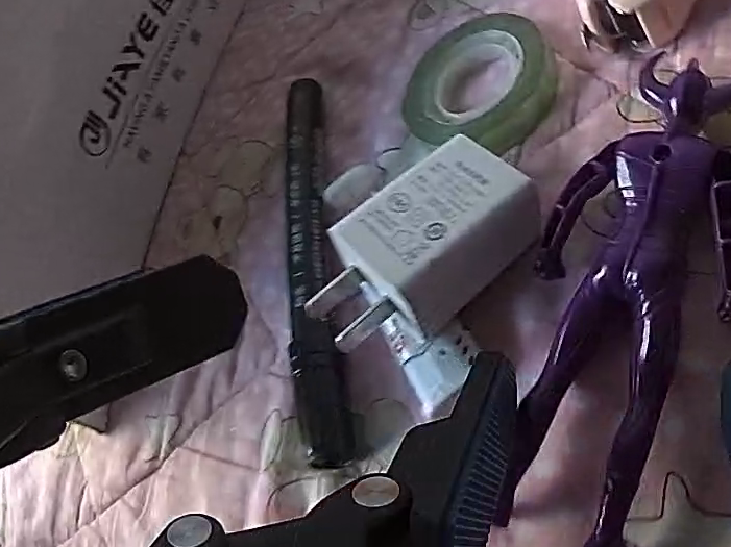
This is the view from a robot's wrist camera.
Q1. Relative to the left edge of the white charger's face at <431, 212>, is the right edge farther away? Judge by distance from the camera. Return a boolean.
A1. False

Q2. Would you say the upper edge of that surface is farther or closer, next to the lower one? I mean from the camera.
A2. Farther.

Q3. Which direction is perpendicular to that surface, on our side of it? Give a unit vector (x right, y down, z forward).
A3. x=-0.30, y=-0.55, z=-0.78

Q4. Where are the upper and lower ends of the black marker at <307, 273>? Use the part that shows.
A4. <304, 78> and <329, 466>

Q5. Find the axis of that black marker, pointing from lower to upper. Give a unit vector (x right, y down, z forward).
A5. x=-0.10, y=-0.85, z=0.51

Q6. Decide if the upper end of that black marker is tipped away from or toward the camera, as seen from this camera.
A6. Away.

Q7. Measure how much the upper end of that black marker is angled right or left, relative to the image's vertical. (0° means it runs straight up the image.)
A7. 4° left.

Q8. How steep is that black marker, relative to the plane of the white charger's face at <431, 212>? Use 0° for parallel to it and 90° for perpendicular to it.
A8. 6°.

